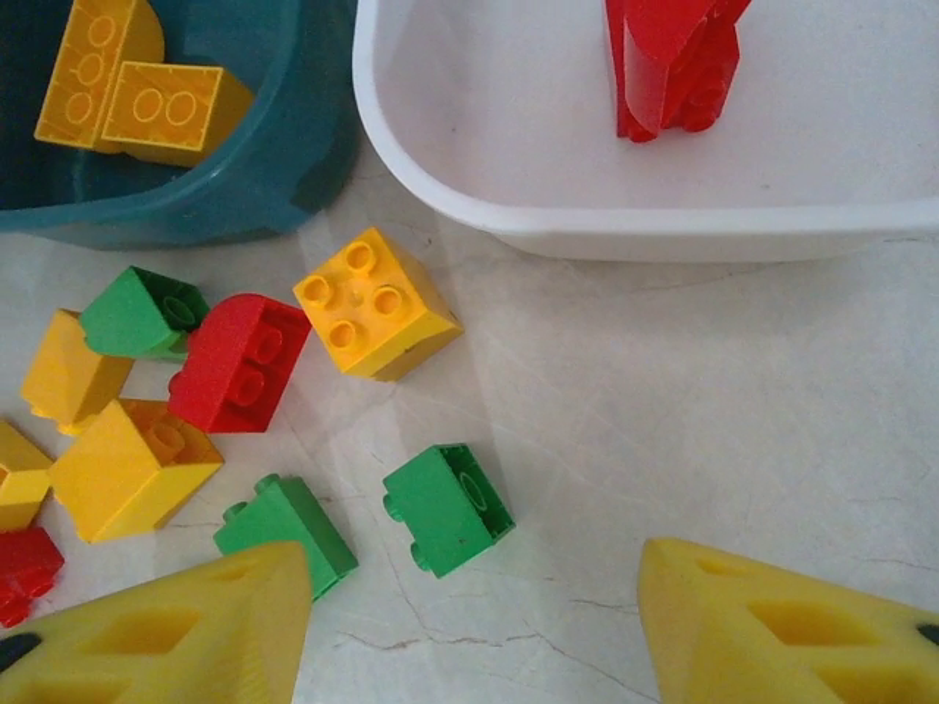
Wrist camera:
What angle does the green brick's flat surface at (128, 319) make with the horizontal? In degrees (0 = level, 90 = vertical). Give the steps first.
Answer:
Normal (right, down, forward): x=-0.26, y=-0.06, z=-0.96
Up: x=-0.26, y=-0.11, z=-0.96
Result: 3°
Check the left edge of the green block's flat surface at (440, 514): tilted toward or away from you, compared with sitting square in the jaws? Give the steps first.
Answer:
Normal (right, down, forward): x=-0.27, y=-0.11, z=-0.96
Line between the fingertips: x=1.00, y=-0.01, z=0.00
Result: Away from me
